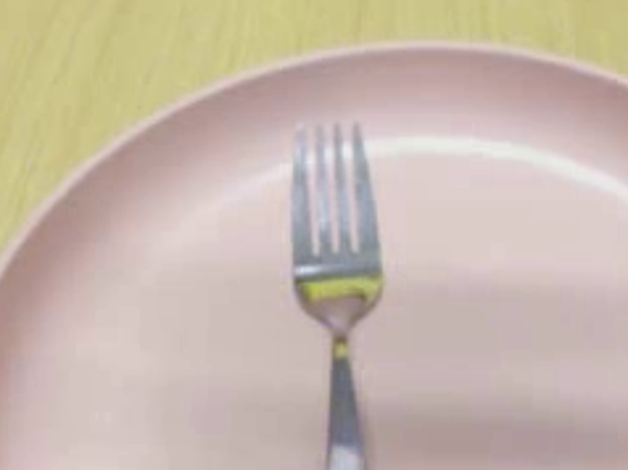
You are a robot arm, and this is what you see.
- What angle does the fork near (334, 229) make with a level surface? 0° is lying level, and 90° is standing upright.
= 4°
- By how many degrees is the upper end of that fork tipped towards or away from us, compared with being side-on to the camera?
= 28° away from us
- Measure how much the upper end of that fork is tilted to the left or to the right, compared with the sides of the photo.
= 4° to the left
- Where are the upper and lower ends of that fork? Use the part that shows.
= (326, 122) and (341, 336)
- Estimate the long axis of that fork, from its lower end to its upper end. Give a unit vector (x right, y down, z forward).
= x=-0.04, y=-0.89, z=0.46
